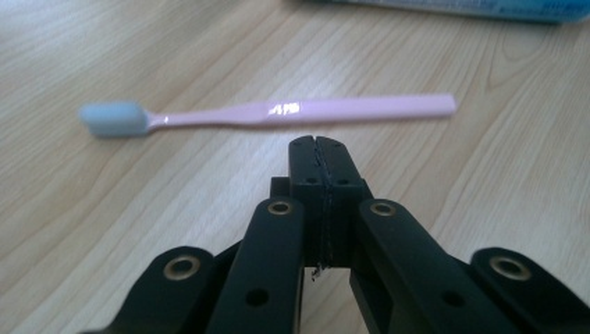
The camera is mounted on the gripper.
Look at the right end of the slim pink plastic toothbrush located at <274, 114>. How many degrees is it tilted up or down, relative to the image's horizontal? 3° up.
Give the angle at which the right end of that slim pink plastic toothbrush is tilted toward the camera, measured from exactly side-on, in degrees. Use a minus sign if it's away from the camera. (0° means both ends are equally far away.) -6
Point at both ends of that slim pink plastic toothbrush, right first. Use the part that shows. <455, 104> and <81, 125>
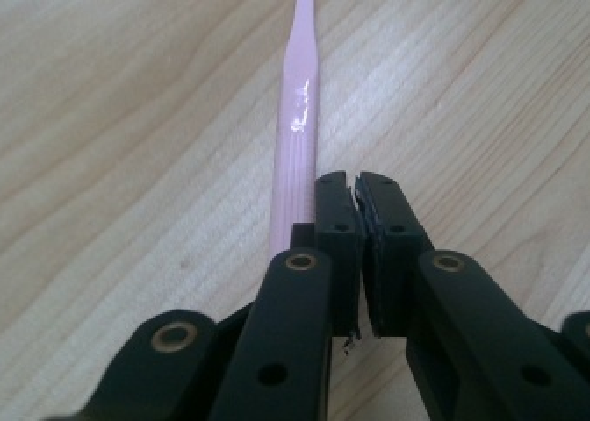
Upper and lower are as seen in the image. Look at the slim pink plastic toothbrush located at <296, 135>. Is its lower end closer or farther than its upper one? Closer.
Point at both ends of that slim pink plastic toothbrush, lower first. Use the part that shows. <287, 256> and <307, 0>
